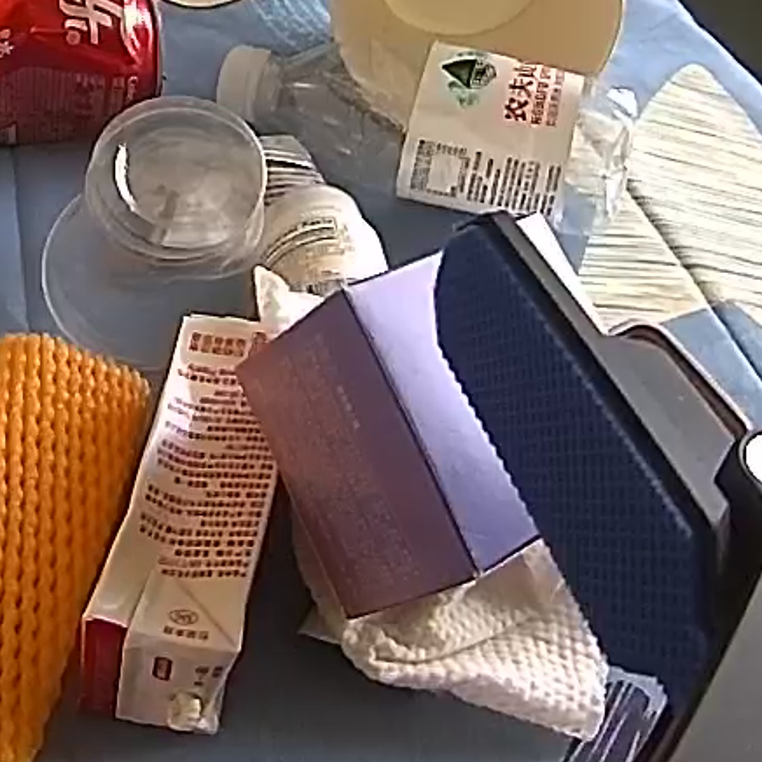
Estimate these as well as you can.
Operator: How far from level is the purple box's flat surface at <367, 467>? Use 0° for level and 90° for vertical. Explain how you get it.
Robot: Normal (right, down, forward): [-0.69, 0.30, -0.67]
Up: [0.17, -0.67, -0.73]
Result: 80°
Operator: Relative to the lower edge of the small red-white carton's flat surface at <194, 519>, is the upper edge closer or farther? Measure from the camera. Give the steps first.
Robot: Normal (right, down, forward): [0.18, -0.69, -0.71]
Result: farther
